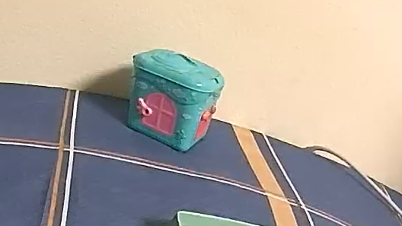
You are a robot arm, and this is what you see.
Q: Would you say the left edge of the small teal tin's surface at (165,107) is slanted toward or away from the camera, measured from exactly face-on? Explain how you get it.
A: Normal (right, down, forward): [-0.37, 0.32, -0.87]
Result: away
